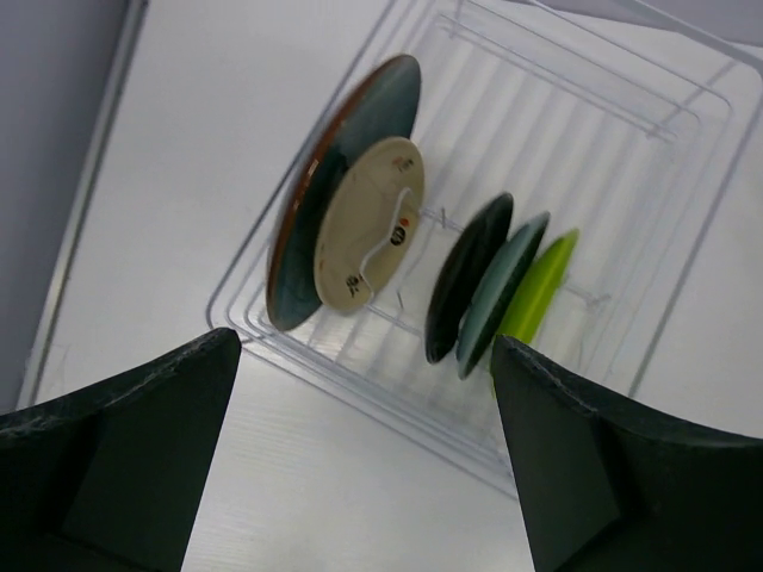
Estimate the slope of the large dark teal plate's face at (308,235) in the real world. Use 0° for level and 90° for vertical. 85°
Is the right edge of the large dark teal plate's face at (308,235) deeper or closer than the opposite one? deeper
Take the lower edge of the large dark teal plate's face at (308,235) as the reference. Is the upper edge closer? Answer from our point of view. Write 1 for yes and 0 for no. 1
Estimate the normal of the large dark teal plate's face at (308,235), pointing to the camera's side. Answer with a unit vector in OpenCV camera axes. [0.90, 0.40, -0.14]
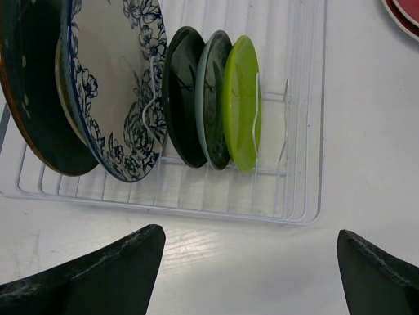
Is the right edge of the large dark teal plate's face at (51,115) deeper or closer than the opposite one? deeper
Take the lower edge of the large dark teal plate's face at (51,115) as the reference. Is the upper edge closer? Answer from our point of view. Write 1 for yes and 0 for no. 0
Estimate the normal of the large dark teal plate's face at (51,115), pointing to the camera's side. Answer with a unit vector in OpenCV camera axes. [0.98, -0.08, -0.17]
